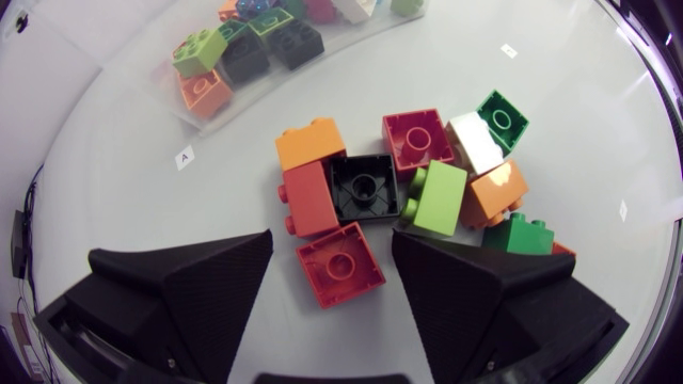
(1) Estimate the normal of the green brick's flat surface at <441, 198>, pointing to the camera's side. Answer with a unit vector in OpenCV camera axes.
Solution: [-0.08, -0.23, -0.97]
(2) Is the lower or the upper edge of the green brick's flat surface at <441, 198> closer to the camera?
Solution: the lower edge
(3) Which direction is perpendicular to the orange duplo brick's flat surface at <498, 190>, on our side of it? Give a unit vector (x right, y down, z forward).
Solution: [-0.10, -0.25, -0.96]
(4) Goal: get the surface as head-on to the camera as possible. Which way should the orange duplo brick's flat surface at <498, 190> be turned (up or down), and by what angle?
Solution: turn it 17° down
